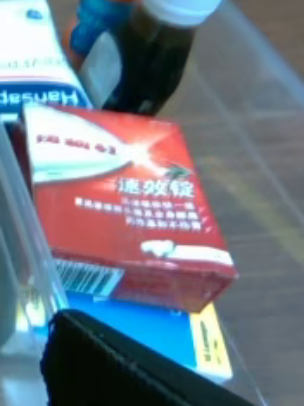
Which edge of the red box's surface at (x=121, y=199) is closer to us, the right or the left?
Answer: Left.
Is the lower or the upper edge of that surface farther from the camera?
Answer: Upper.
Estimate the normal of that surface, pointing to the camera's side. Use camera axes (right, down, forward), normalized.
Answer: x=0.41, y=-0.57, z=-0.71
